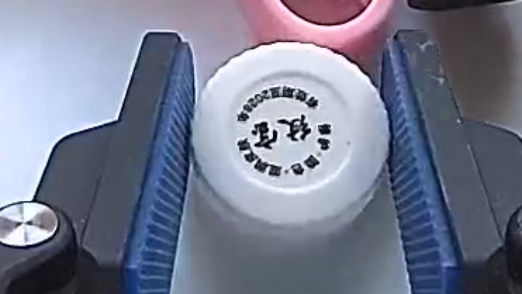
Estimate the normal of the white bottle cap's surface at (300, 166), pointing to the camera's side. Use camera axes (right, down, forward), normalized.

[0.03, -0.26, -0.96]

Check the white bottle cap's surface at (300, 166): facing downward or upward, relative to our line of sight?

up

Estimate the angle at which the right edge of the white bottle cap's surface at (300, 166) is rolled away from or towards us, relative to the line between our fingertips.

2 degrees away

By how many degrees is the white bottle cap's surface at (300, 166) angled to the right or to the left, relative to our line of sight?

4 degrees right

